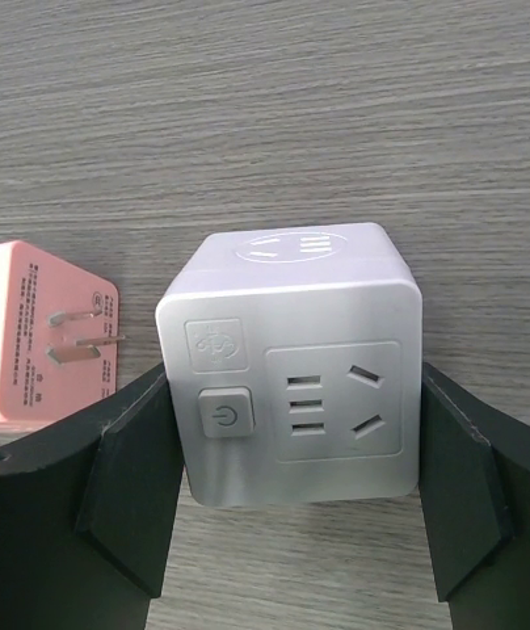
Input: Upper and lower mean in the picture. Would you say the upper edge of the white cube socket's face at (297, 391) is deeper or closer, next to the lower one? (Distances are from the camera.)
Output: Closer
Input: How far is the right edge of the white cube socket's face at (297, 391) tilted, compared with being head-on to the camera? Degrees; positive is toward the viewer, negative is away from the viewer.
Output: 2
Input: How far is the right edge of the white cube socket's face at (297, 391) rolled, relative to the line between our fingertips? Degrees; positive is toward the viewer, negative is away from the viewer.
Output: 0
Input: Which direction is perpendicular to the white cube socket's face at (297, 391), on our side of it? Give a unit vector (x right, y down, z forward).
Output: x=-0.09, y=0.34, z=-0.94
